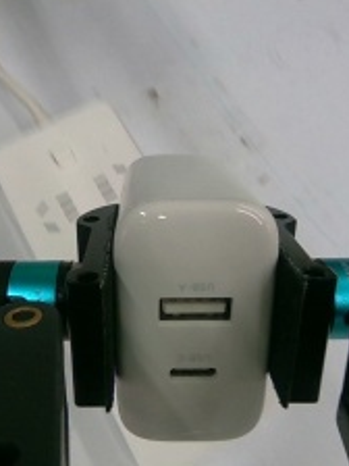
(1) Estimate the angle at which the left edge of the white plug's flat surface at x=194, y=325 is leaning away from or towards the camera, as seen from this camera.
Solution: 7° towards
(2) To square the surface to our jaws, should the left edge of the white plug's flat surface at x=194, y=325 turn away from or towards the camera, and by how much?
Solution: turn it 1° towards the camera
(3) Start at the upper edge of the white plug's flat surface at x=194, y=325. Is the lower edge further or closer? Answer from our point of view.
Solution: further
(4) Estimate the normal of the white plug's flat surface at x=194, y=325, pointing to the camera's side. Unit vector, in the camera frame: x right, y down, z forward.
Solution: [0.08, 0.29, -0.95]
